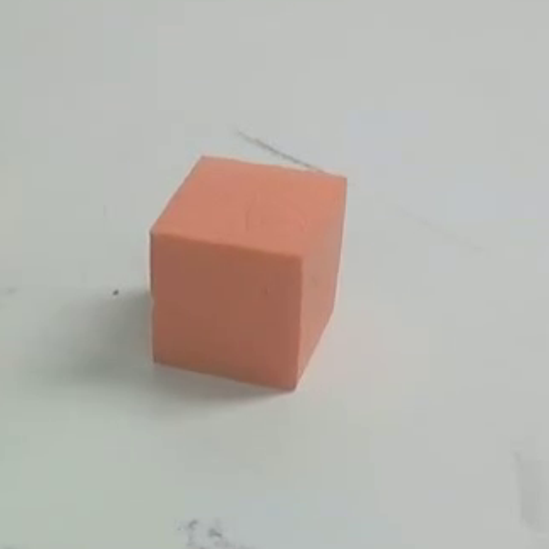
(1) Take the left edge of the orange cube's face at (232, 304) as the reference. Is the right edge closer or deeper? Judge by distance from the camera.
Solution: Closer.
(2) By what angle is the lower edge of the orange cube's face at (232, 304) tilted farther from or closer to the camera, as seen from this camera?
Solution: 34 deg farther.
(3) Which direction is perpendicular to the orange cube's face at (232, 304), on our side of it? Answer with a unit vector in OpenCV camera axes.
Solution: x=-0.29, y=0.51, z=-0.81
